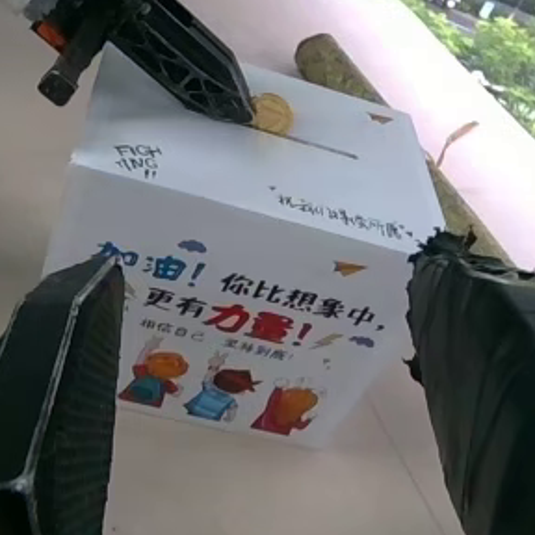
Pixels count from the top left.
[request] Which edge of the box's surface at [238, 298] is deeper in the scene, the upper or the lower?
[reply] Lower
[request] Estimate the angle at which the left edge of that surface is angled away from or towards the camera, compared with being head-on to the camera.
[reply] 0°
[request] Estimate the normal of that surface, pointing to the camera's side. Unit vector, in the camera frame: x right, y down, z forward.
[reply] [0.03, 0.62, -0.78]
